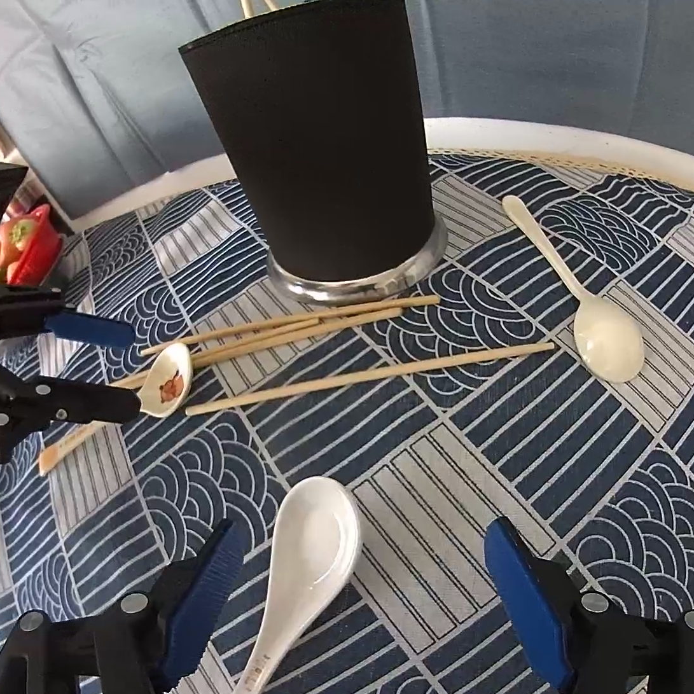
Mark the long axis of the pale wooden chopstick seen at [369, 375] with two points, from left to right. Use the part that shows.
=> [185, 412] and [554, 345]
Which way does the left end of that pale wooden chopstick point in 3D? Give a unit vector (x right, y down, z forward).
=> x=-0.97, y=0.19, z=0.13
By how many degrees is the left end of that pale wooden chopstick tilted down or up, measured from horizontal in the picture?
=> 10° down
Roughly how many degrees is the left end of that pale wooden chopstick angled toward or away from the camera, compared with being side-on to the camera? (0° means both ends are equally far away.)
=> 7° away from the camera
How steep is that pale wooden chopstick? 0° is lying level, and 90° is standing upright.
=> 0°
